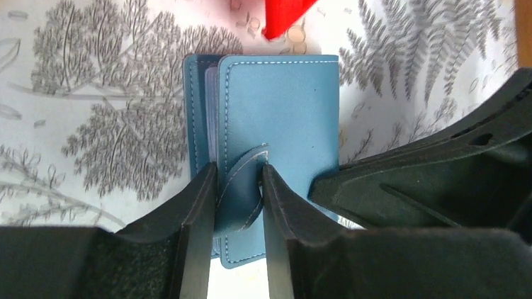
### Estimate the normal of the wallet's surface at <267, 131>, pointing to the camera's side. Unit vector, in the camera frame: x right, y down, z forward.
[0.54, 0.28, -0.79]

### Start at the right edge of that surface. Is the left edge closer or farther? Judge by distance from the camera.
Closer

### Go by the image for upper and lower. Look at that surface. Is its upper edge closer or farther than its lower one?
Closer

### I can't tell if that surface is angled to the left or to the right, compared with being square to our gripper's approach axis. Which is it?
Right

